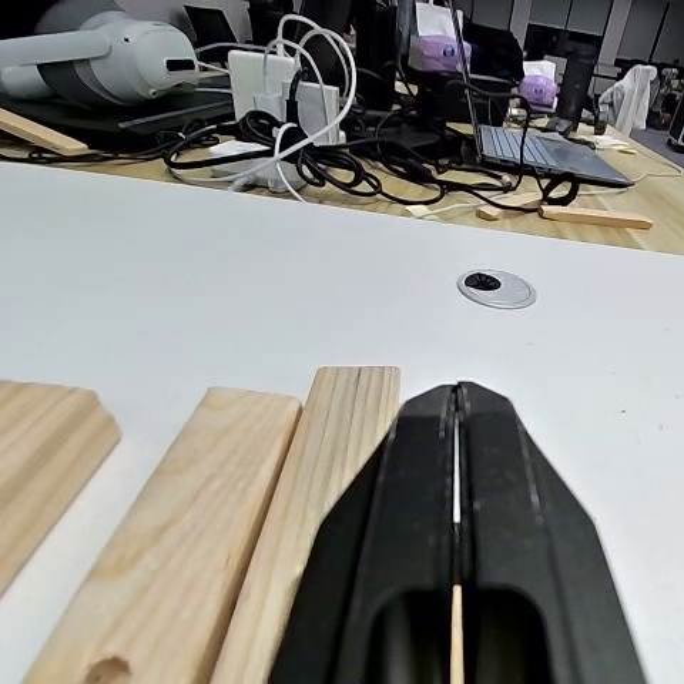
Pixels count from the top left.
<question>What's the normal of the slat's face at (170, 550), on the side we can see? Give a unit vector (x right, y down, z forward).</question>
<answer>[-0.01, -0.84, -0.54]</answer>
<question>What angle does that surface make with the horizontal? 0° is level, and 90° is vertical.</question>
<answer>2 deg</answer>
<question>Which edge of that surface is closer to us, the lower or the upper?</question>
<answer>Lower</answer>
